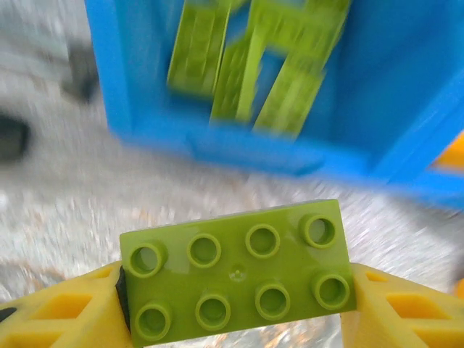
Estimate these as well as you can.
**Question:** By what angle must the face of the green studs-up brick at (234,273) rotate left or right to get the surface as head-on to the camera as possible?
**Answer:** Turn it left by 1 degree

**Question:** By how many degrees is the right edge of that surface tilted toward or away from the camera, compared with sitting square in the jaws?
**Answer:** Away from the camera by 2 degrees

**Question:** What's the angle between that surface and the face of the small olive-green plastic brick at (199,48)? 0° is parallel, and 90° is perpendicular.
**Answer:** 11 degrees

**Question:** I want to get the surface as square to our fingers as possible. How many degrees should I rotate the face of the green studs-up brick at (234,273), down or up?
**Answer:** Turn it down by 34 degrees

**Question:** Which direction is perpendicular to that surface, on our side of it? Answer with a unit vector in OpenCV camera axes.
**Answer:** x=0.00, y=-0.15, z=-0.99

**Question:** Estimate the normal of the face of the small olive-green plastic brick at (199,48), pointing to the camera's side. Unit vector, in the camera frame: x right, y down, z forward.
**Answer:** x=0.20, y=-0.13, z=-0.97

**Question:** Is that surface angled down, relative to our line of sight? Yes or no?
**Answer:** No

